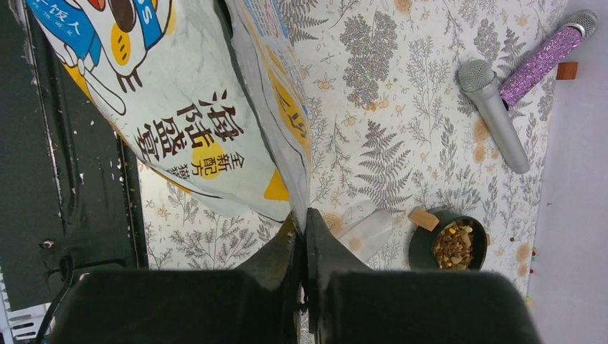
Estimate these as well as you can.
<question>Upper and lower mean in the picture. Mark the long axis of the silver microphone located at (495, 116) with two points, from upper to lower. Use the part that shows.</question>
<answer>(467, 61) and (523, 173)</answer>
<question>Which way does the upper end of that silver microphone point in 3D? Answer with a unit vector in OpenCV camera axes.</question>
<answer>x=-0.64, y=-0.62, z=-0.45</answer>
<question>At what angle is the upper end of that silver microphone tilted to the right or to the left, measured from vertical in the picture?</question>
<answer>to the left by 26°</answer>
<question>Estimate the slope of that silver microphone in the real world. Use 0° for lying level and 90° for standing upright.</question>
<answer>5°</answer>
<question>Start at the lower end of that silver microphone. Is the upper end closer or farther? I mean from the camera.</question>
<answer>closer</answer>
